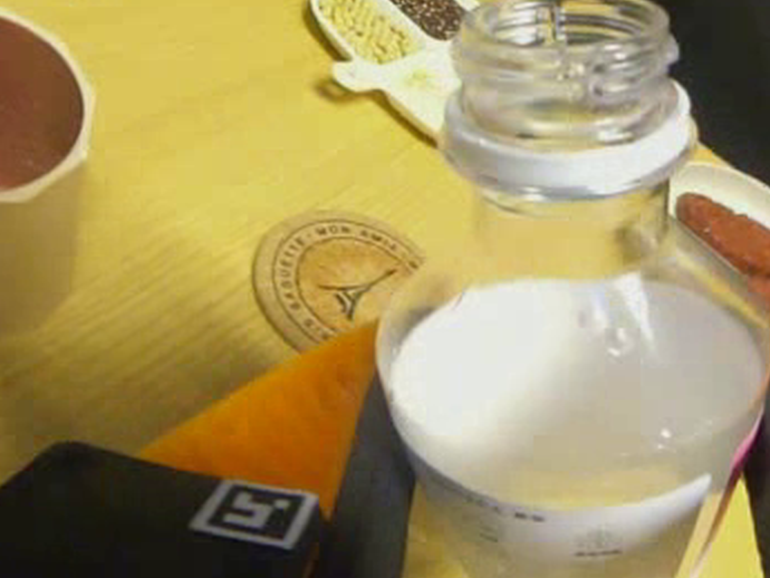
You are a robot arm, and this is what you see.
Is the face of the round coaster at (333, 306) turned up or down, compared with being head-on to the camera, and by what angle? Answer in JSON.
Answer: {"direction": "up", "degrees": 30}
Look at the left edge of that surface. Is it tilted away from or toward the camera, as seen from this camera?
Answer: Toward.
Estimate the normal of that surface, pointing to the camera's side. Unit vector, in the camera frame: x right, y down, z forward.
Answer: x=0.34, y=-0.51, z=-0.79
